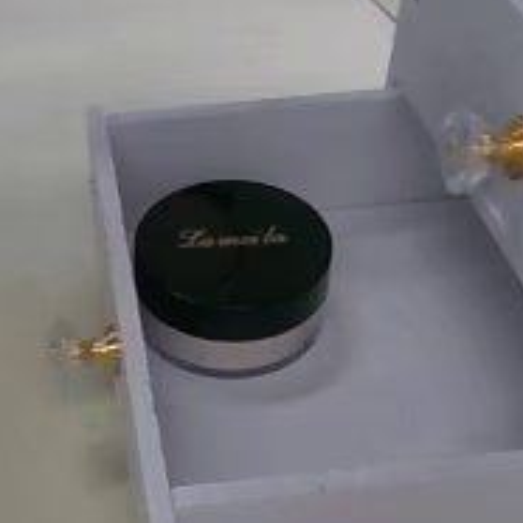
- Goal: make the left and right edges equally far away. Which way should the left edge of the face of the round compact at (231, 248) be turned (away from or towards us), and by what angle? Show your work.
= Normal (right, down, forward): [0.10, -0.70, -0.70]
Result: turn it 7 degrees away from us
